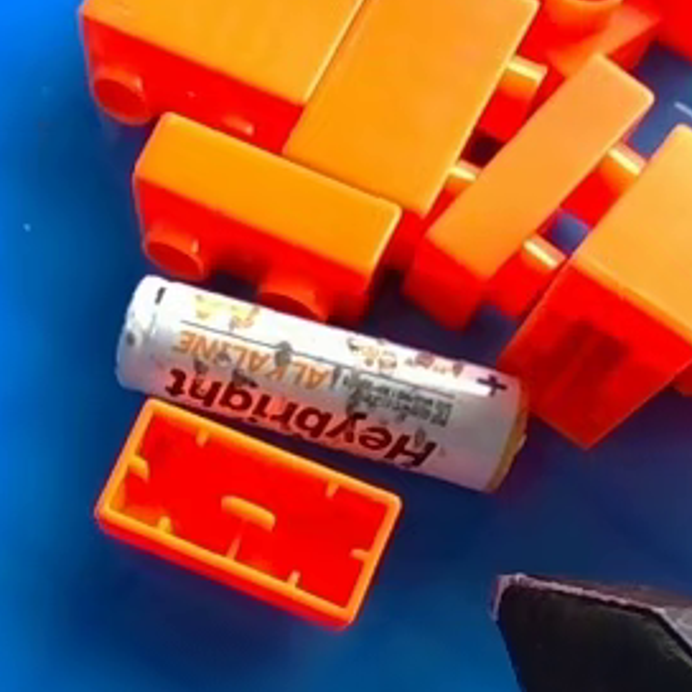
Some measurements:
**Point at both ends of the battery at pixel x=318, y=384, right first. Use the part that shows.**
x=518, y=453 and x=126, y=318

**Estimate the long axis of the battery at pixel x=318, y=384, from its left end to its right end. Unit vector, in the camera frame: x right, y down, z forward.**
x=0.94, y=0.34, z=0.04

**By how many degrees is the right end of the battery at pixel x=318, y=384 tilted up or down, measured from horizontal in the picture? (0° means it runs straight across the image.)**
19 degrees down

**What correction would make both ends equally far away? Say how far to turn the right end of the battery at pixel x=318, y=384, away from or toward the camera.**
turn it 2 degrees toward the camera

